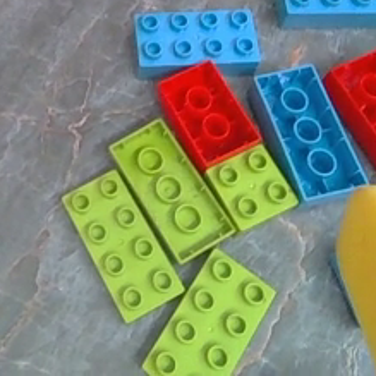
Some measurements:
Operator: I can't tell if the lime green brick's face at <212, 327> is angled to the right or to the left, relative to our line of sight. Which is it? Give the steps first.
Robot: Normal (right, down, forward): (0.12, -0.22, -0.97)
Result: Right.
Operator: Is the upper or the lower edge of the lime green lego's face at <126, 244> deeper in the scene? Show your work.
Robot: Normal (right, down, forward): (0.11, -0.22, -0.97)
Result: Upper.
